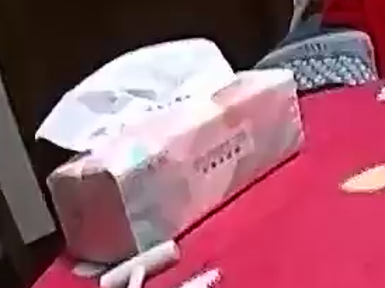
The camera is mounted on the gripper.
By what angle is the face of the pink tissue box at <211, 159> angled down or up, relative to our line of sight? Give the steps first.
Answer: Normal (right, down, forward): x=0.58, y=0.07, z=-0.81
Result: 6° down.
